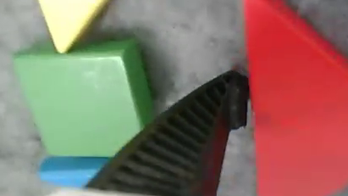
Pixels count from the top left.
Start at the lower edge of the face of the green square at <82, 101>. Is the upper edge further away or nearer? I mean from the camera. nearer
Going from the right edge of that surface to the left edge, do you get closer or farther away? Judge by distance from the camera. farther away
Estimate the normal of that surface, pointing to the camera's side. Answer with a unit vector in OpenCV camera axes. [-0.30, 0.53, -0.79]
